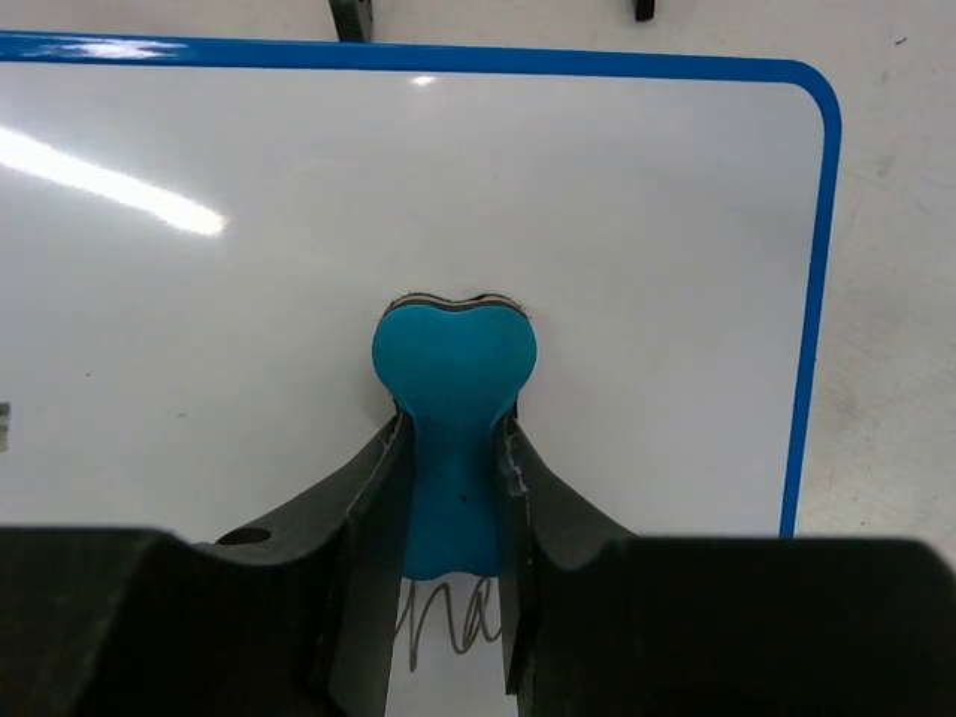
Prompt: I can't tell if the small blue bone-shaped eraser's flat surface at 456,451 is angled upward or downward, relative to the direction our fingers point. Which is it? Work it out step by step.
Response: Normal (right, down, forward): (0.05, 0.31, -0.95)
Fingers: (0.01, -0.77, 0.64)
Result: Upward

